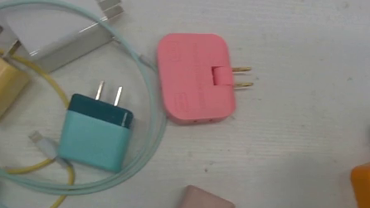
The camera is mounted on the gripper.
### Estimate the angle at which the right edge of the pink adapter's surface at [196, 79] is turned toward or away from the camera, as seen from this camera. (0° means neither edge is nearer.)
10 degrees away.

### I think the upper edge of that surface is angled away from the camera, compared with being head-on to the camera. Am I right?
Yes.

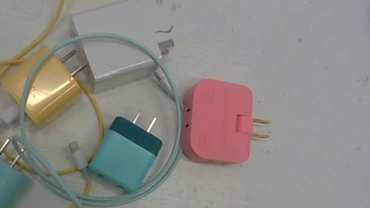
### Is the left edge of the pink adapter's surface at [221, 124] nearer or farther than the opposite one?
Nearer.

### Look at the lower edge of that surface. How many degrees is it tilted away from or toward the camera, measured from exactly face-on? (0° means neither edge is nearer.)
13 degrees toward.

